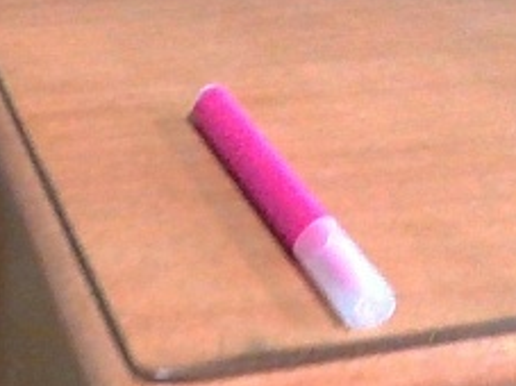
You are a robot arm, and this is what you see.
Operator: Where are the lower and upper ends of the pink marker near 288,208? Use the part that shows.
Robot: 380,324 and 197,94
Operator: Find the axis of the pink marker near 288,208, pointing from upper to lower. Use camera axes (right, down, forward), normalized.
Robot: x=0.40, y=0.52, z=-0.75
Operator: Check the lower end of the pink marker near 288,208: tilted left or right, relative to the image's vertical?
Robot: Right
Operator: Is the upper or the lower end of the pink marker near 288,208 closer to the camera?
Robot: Lower
